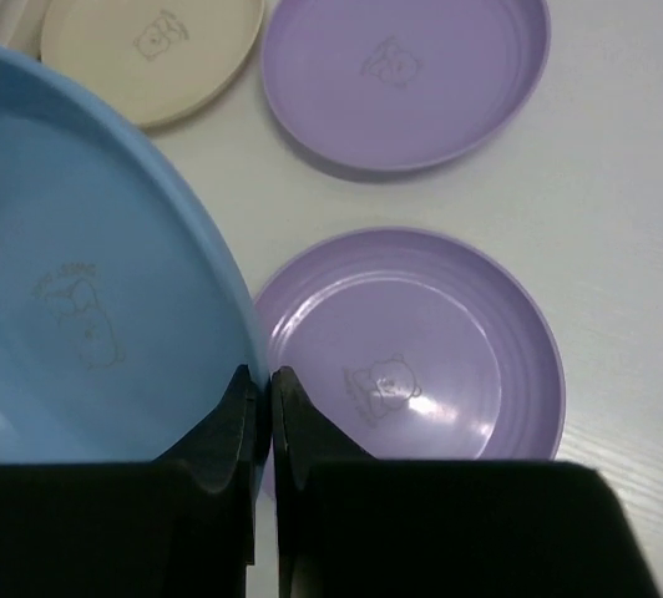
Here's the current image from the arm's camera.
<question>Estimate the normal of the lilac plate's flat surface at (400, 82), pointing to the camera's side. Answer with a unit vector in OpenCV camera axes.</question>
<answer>[-0.10, -0.23, -0.97]</answer>
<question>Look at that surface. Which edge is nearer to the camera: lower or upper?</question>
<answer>Lower.</answer>
